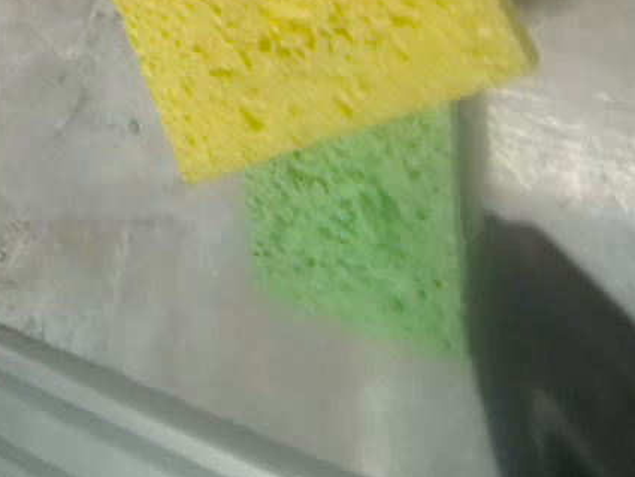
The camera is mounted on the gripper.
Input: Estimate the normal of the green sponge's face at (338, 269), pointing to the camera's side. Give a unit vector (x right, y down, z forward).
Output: x=-0.44, y=0.44, z=-0.79
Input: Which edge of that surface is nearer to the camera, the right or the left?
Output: right
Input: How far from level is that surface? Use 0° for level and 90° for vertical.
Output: 2°
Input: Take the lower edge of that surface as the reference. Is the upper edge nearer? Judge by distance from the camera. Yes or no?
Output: yes
